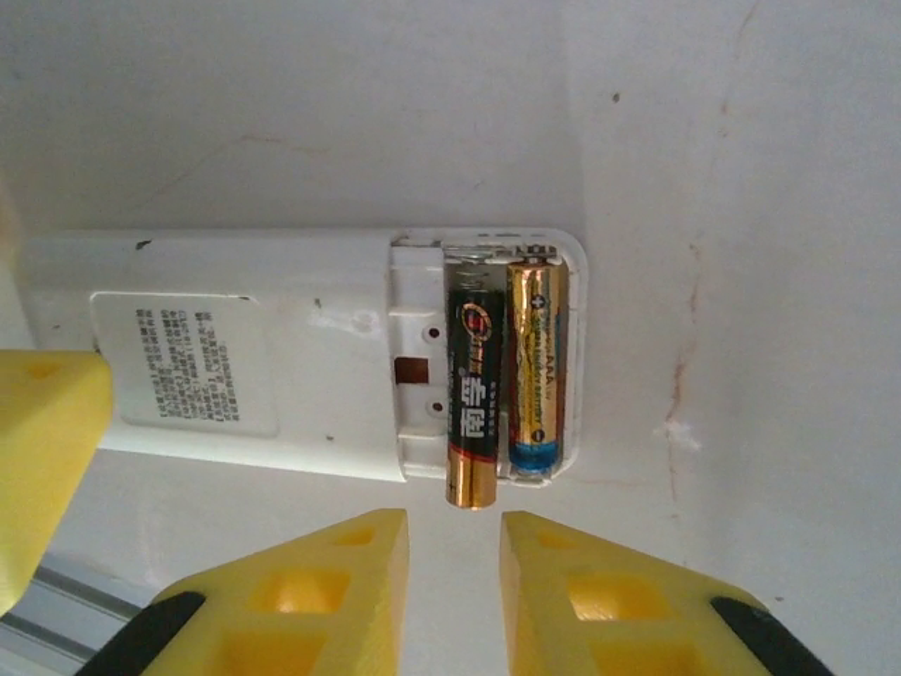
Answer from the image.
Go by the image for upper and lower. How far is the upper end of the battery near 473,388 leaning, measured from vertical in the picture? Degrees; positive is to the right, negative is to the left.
2
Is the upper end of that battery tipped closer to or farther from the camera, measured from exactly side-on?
closer
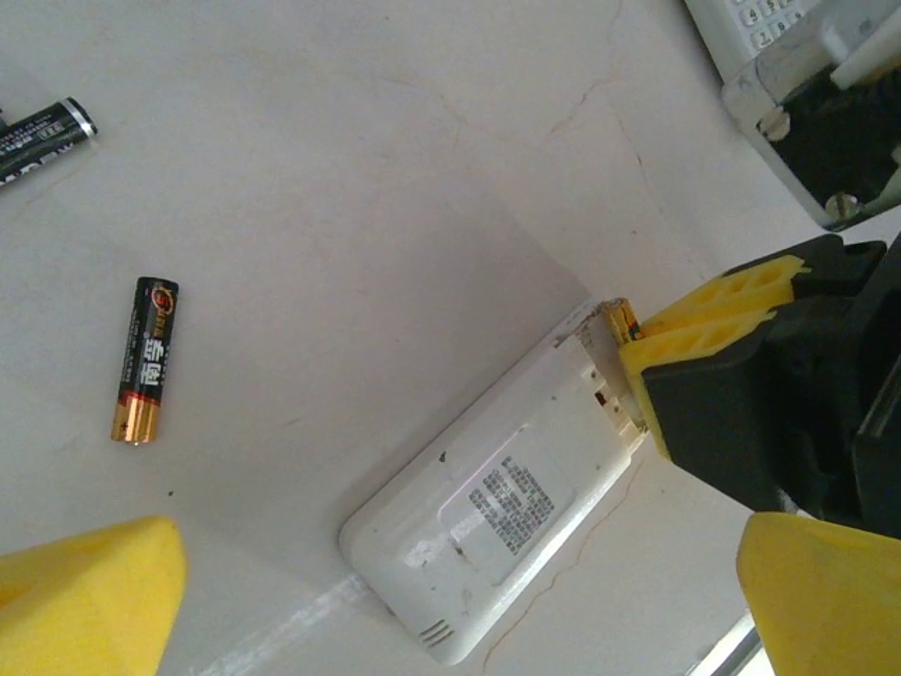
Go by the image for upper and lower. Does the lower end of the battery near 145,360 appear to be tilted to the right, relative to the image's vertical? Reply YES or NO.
NO
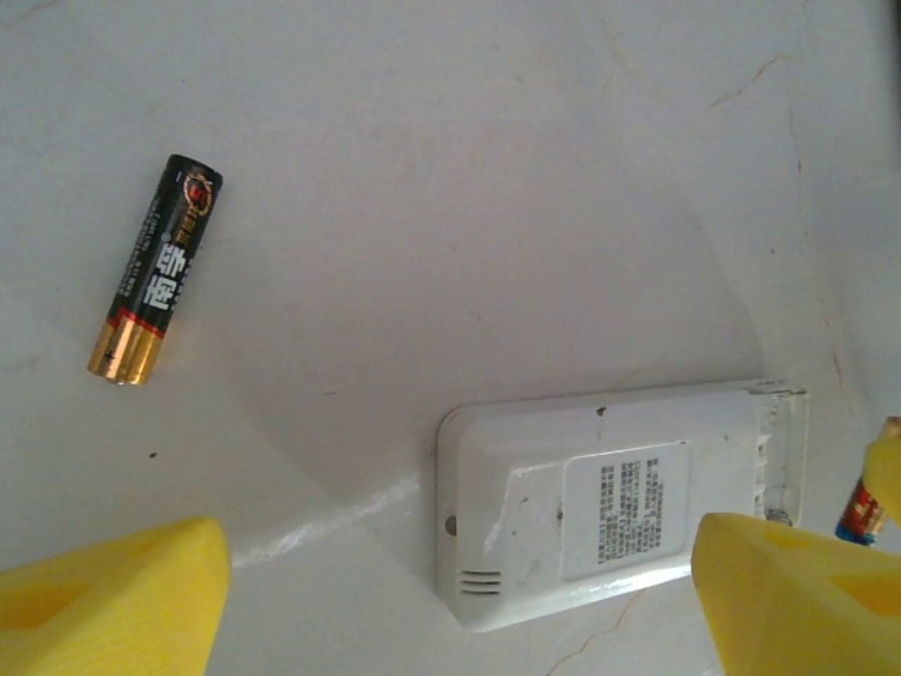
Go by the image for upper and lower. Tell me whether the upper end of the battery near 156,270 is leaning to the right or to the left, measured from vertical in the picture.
right
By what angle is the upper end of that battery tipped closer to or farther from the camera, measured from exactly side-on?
0°
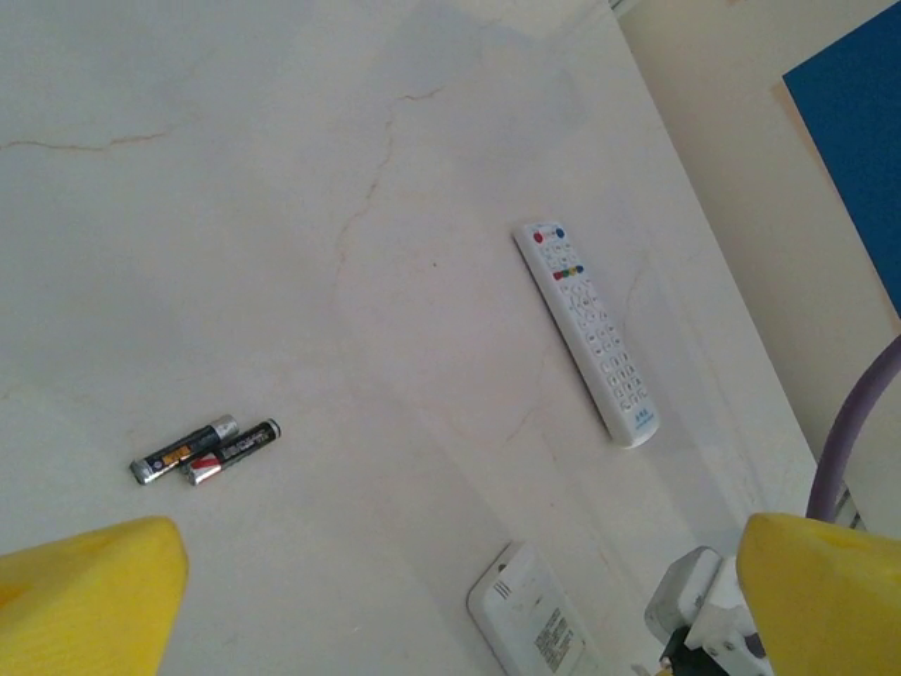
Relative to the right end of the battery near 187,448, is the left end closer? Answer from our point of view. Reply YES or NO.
YES
